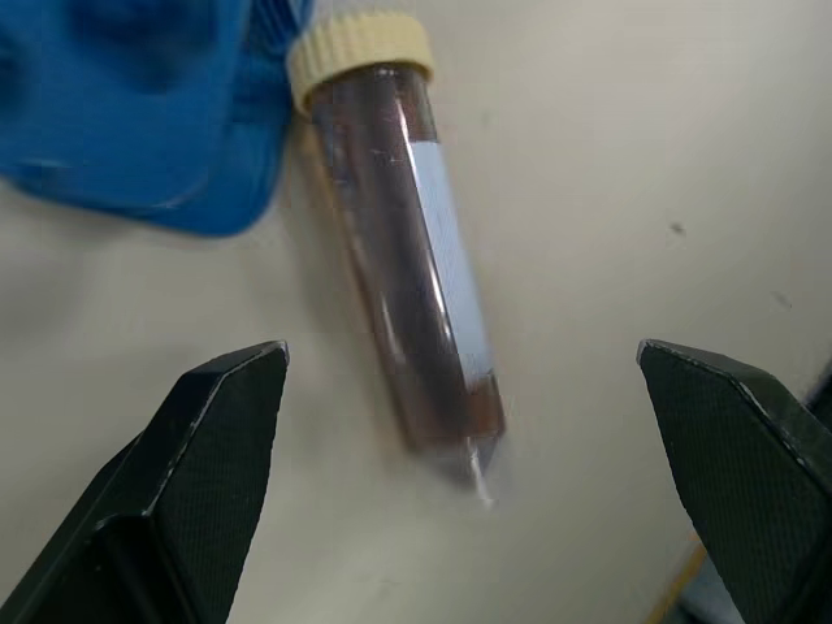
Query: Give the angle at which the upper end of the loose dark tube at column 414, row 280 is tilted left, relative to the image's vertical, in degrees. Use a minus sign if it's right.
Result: 14
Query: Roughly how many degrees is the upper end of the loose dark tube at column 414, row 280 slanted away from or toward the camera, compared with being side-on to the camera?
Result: Toward by 1°.
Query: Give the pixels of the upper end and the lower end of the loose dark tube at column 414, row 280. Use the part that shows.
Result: column 361, row 67 and column 465, row 484
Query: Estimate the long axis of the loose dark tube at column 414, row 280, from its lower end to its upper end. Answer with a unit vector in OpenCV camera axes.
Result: [-0.24, -0.97, -0.07]
